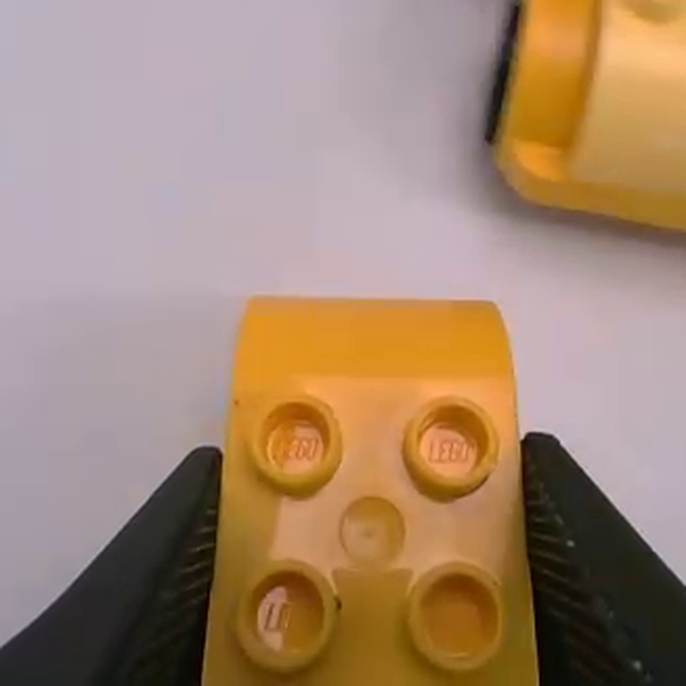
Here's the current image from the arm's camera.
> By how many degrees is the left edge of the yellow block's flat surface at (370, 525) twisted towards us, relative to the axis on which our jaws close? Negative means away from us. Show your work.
Normal (right, down, forward): (-0.01, -0.29, -0.96)
Line between the fingertips: (1.00, 0.00, -0.03)
Result: 1
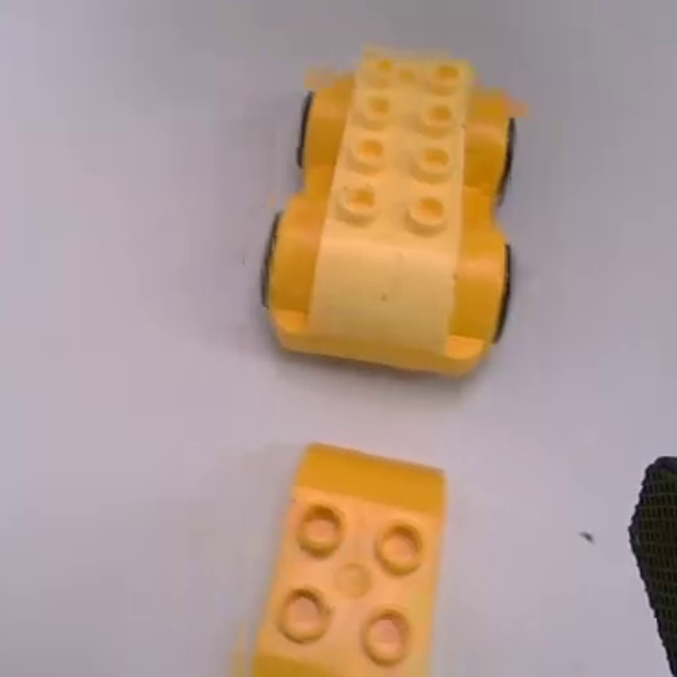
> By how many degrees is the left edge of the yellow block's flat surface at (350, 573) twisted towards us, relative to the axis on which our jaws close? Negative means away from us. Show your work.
Normal (right, down, forward): (0.05, -0.47, -0.88)
Line between the fingertips: (1.00, -0.01, 0.06)
Result: 0
